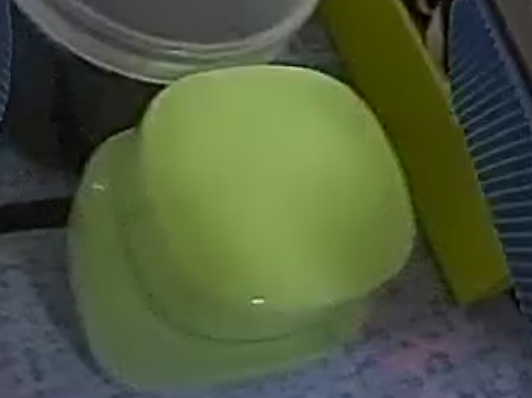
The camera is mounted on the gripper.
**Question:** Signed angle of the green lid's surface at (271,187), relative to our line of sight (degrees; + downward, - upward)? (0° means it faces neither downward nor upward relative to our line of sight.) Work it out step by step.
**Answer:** Normal (right, down, forward): [0.35, -0.41, -0.84]
Result: -27

